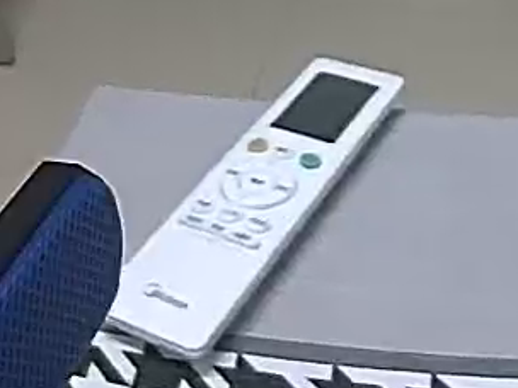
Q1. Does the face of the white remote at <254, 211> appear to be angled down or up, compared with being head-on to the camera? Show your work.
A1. Normal (right, down, forward): [-0.07, -0.75, -0.66]
Result: Up.

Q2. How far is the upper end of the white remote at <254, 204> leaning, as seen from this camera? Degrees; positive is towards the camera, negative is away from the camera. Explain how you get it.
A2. Ends: upper <372, 57>; lower <138, 350>
Axis, lower to upper (right, down, forward): [0.49, -0.60, 0.63]
Result: -40

